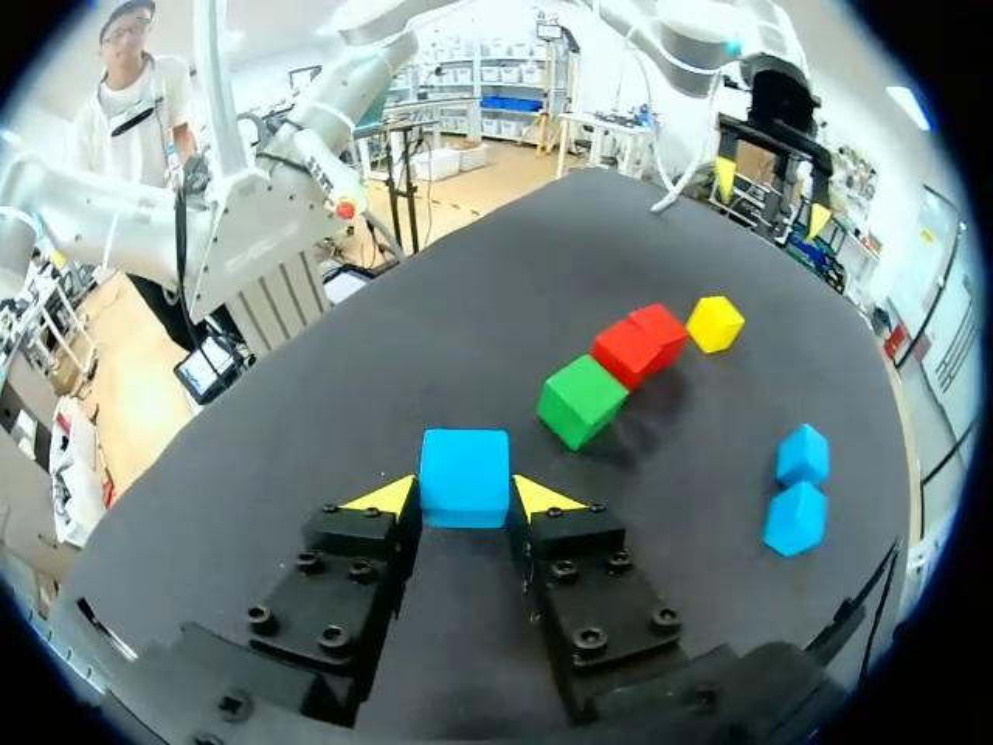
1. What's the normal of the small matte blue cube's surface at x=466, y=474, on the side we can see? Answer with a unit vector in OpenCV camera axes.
(0.04, -0.66, -0.75)
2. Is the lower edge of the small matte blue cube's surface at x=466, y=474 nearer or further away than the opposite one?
nearer
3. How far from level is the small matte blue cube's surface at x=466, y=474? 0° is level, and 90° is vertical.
3 degrees
